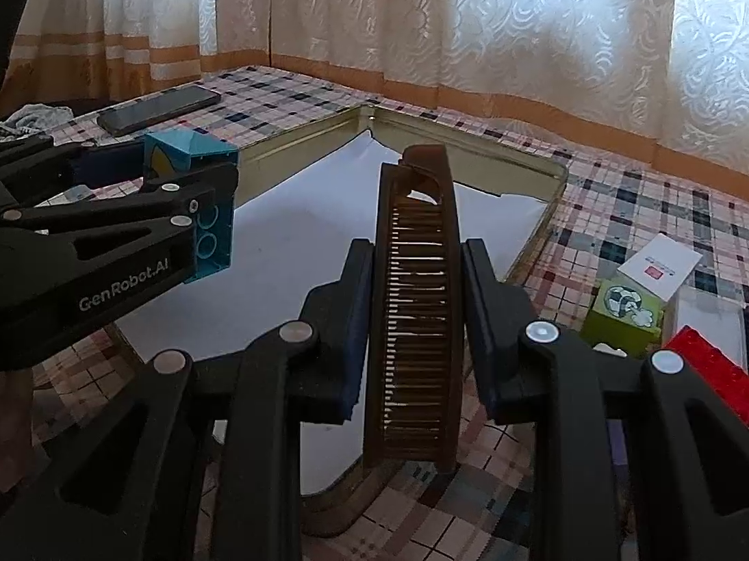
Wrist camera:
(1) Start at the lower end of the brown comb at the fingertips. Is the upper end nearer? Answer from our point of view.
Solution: no
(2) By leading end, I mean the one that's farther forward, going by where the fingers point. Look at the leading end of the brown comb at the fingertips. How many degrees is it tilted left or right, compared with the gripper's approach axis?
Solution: 0°
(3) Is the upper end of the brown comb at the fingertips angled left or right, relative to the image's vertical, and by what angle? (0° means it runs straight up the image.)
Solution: 0°
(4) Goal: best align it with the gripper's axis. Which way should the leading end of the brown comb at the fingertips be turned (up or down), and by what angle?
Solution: turn it 36° down
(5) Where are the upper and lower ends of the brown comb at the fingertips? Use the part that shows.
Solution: (416, 144) and (415, 470)
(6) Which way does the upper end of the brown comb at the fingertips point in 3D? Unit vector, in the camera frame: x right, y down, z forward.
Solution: x=0.05, y=-0.94, z=0.34
